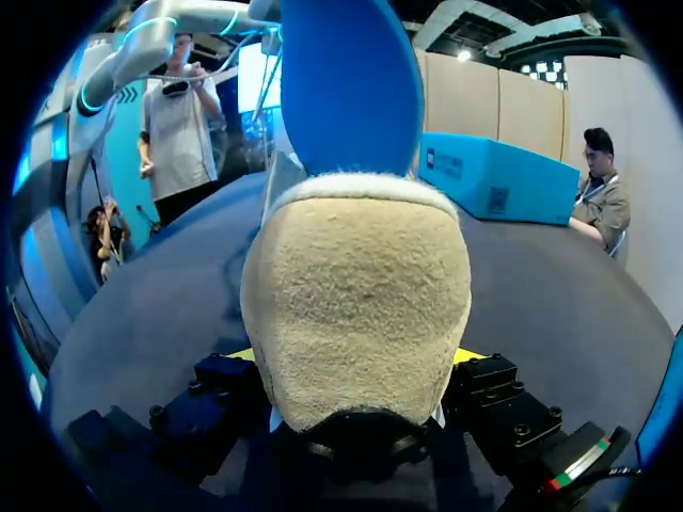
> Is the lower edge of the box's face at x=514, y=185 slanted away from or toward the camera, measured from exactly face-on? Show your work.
Normal (right, down, forward): x=-0.02, y=0.52, z=-0.86
Result: Away from the camera
